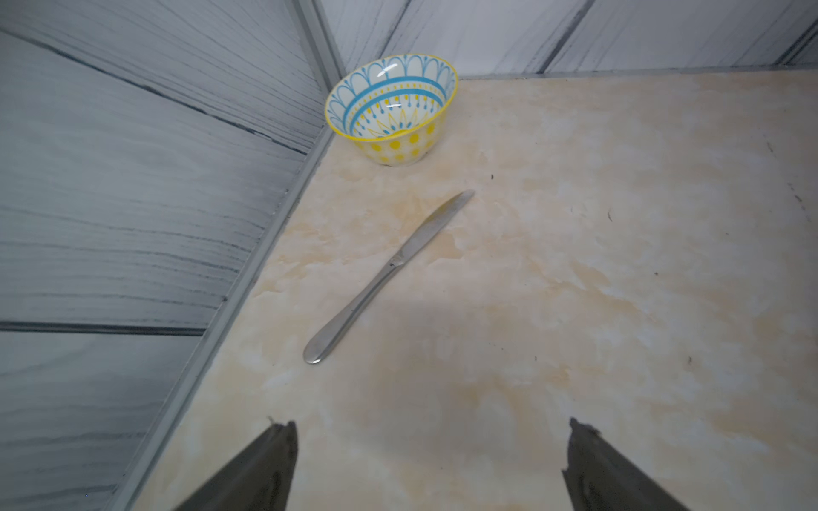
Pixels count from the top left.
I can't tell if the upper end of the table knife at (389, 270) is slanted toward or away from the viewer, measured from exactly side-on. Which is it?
Away
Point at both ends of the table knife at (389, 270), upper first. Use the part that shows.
(470, 186) and (304, 360)
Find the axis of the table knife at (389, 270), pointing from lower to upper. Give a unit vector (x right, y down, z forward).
(0.68, -0.67, 0.29)
